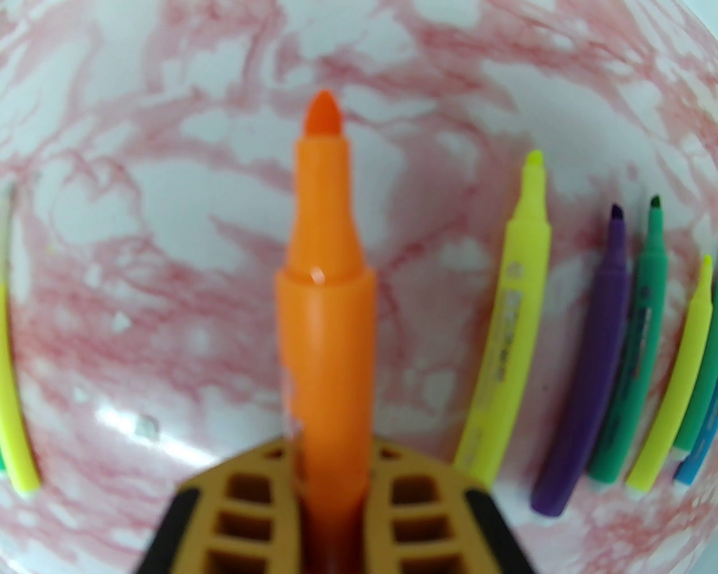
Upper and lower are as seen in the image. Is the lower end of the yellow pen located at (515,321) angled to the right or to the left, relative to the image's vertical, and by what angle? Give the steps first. Ends: lower (469,487); upper (533,149)
Result: 11 degrees left.
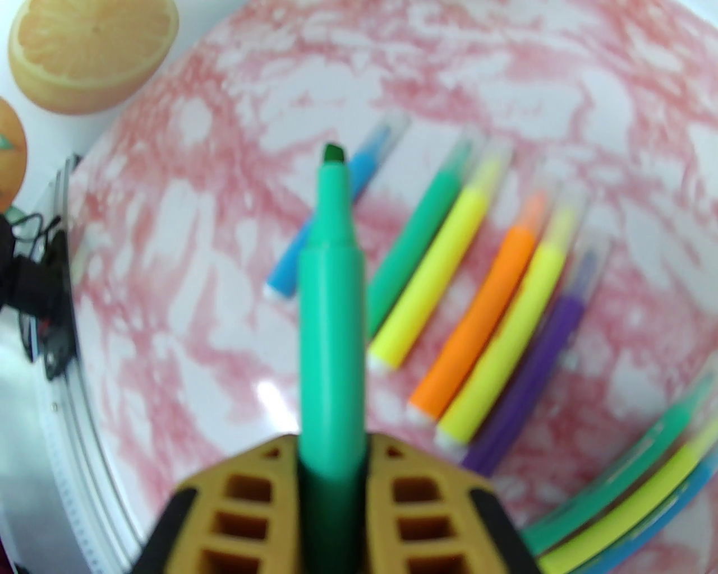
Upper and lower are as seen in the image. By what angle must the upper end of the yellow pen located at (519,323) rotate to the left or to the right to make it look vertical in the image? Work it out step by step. Ends: upper (577,190); lower (442,448)
Result: Turn it 28 degrees left.
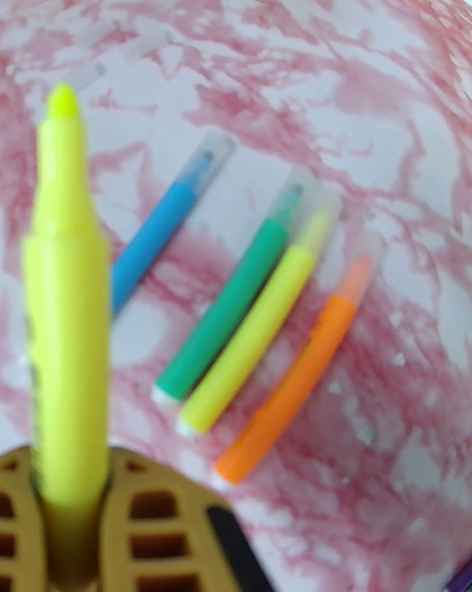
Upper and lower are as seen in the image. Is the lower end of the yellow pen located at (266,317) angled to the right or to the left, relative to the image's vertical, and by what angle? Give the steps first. Ends: lower (182,435); upper (333,192)
Result: 32 degrees left.
